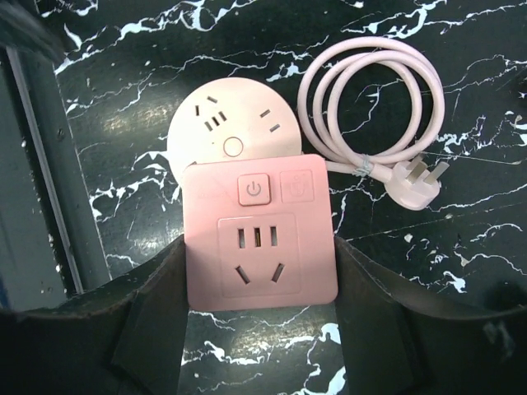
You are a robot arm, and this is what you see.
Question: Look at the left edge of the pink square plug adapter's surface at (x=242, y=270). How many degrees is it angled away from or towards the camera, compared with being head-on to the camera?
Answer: away from the camera by 7 degrees

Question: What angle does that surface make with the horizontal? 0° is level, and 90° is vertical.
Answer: 12 degrees

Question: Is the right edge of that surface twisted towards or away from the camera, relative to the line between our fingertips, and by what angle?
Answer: towards the camera by 3 degrees

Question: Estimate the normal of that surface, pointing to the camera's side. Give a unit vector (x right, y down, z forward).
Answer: [-0.06, -0.14, -0.99]

